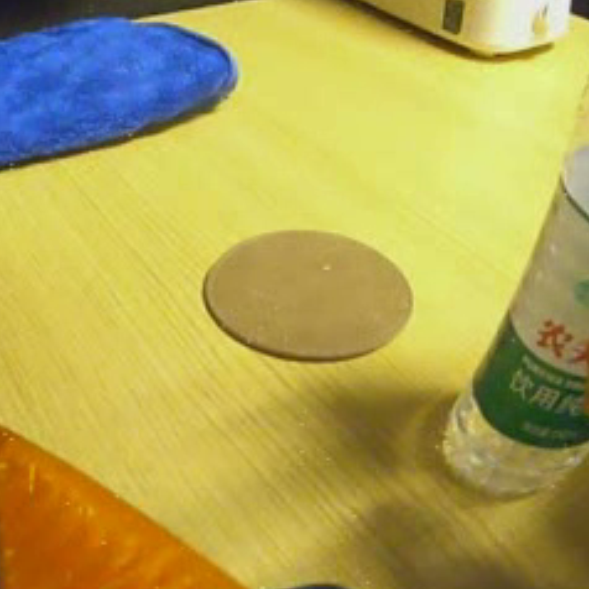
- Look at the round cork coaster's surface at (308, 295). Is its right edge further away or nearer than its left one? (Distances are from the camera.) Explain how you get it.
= Normal (right, down, forward): [0.19, -0.74, -0.64]
Result: Further away.
